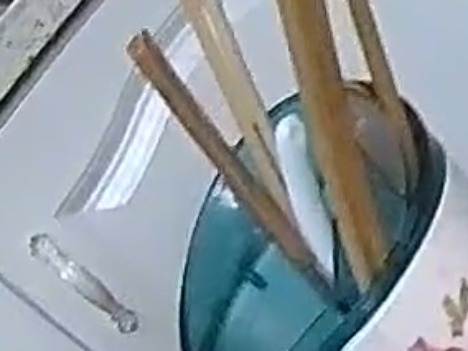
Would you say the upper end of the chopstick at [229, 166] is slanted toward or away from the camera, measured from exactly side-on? away
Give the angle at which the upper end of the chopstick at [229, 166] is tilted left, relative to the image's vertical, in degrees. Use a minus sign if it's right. 37
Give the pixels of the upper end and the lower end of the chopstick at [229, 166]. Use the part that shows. [134, 36] and [331, 293]
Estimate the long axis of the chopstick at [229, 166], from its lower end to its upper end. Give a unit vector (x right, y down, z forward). x=-0.63, y=-0.76, z=0.13
